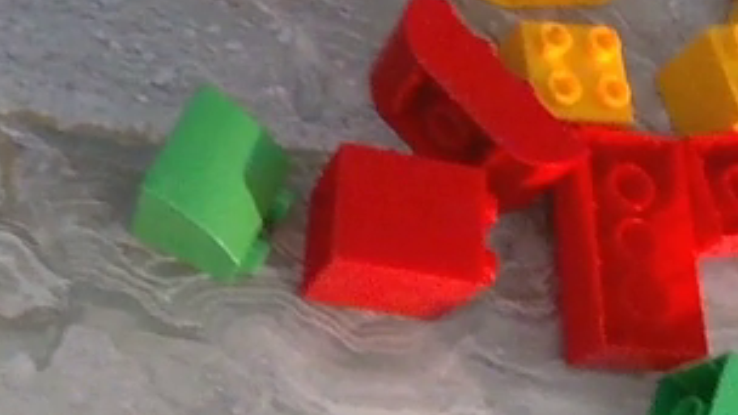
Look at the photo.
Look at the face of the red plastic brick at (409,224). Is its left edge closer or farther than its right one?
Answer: Closer
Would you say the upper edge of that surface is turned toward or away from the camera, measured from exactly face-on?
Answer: Away
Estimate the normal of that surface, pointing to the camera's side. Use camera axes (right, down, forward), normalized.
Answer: [0.29, -0.38, -0.88]
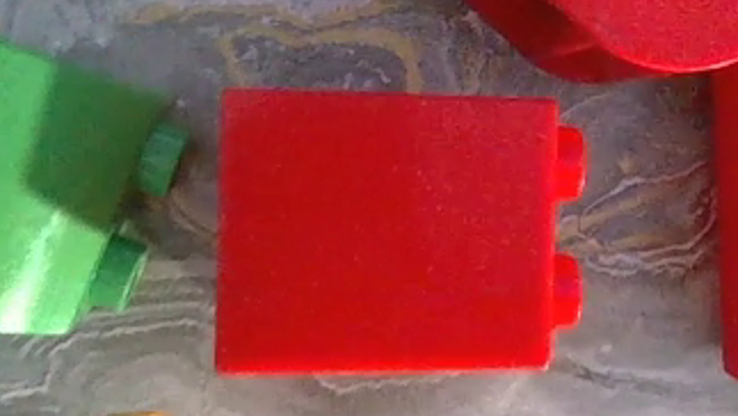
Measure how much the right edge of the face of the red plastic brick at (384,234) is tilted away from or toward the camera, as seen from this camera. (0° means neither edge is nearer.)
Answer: Away by 6°
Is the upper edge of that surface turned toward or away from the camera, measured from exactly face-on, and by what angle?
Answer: Toward by 7°
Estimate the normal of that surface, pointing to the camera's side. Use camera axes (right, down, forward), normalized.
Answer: [0.09, 0.08, -0.99]
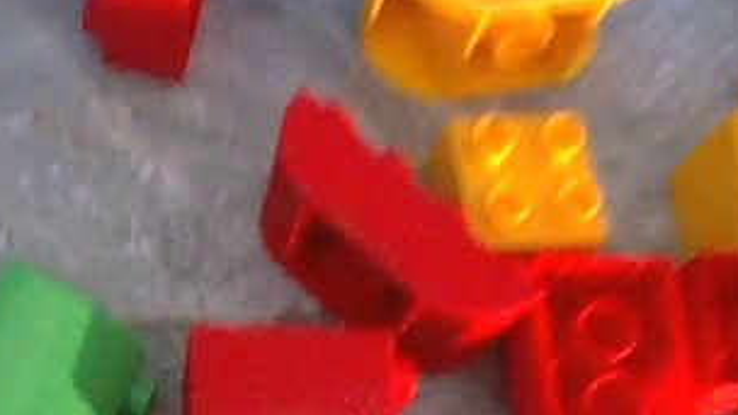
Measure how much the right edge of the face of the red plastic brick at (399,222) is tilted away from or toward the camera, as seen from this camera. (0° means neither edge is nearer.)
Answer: Away by 16°
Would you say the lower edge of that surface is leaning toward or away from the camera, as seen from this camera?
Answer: Toward
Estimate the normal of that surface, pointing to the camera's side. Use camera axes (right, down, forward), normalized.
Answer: [0.21, -0.48, -0.85]
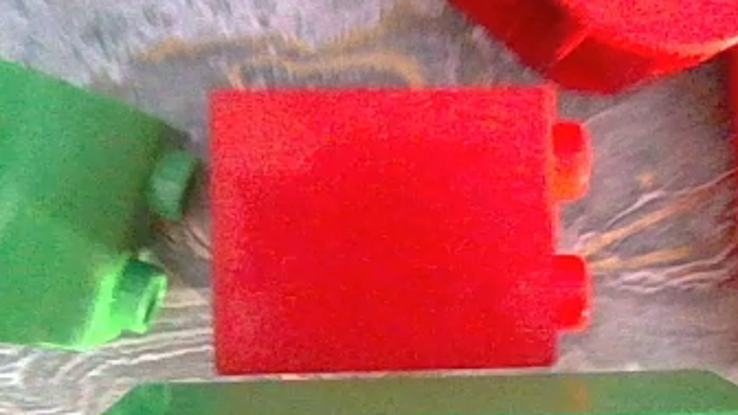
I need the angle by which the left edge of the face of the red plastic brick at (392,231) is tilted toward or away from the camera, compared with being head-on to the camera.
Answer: Toward by 1°
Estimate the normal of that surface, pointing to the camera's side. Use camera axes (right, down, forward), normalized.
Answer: [0.00, -0.04, -1.00]
